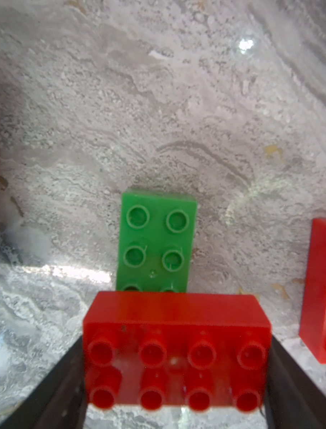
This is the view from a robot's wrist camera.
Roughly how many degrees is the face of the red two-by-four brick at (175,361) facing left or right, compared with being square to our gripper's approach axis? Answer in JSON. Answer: {"direction": "none", "degrees": 0}
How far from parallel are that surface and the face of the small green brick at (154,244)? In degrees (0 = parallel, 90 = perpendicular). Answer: 3°
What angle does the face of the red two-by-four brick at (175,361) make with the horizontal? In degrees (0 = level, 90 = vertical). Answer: 3°
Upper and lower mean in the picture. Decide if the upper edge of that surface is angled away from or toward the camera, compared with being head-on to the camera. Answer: toward
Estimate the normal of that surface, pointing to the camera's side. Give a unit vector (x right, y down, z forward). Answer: [-0.05, 0.17, -0.98]
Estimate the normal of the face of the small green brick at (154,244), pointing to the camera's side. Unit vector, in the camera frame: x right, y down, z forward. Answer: [0.00, 0.20, -0.98]
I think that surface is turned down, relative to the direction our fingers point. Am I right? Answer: nope
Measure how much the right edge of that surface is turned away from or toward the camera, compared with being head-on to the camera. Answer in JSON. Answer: {"direction": "toward", "degrees": 2}
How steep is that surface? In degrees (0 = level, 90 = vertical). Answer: 1°
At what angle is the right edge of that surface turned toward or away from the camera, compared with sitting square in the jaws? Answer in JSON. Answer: {"direction": "away", "degrees": 3}
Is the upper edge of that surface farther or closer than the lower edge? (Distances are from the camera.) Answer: closer
